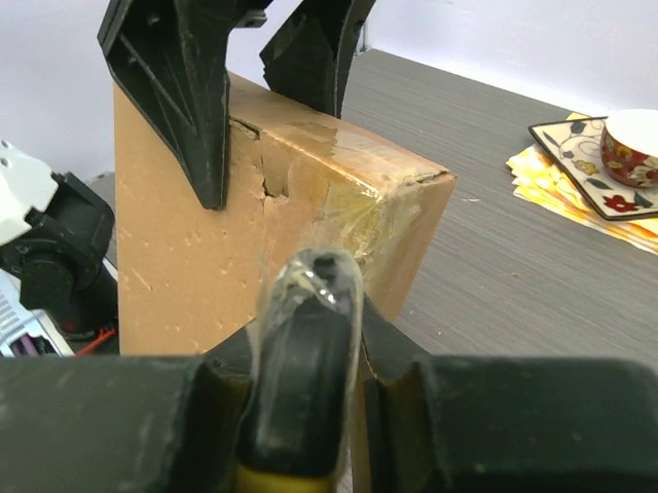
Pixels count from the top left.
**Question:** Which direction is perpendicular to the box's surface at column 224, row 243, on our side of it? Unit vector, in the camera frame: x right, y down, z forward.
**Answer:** x=-0.62, y=0.28, z=-0.73

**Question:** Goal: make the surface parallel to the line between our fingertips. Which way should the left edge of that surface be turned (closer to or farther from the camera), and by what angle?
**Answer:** Turn it 38 degrees closer to the camera

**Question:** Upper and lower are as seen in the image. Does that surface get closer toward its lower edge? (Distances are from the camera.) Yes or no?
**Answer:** No

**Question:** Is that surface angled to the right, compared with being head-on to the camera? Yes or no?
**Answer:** No

